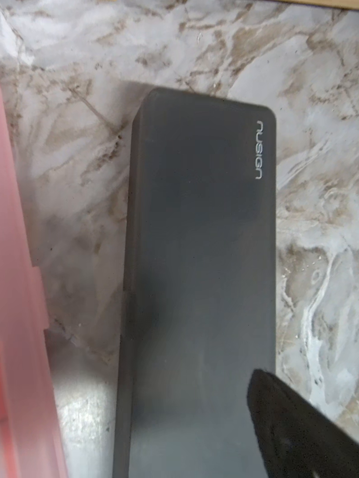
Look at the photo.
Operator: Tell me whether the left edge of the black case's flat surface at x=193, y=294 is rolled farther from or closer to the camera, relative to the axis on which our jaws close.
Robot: closer
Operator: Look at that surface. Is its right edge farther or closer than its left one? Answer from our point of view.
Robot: farther
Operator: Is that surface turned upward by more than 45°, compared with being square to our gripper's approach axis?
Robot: no
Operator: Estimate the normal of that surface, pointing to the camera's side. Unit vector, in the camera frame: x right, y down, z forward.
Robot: (0.41, -0.04, -0.91)
